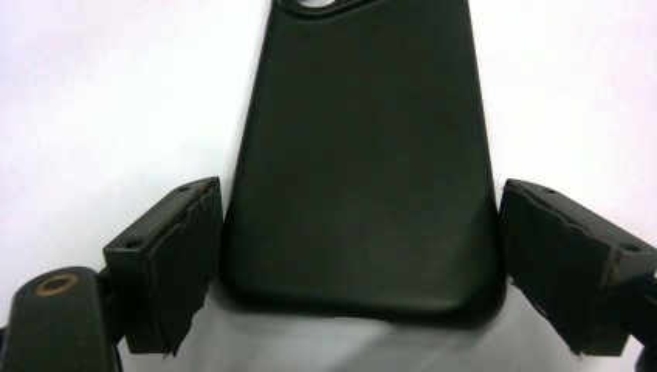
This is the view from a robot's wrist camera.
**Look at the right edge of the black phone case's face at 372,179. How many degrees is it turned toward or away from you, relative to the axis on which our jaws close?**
2° toward

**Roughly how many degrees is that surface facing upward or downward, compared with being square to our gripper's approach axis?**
40° up

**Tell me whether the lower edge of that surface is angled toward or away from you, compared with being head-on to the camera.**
toward

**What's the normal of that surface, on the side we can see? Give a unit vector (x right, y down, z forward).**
x=-0.04, y=-0.39, z=-0.92

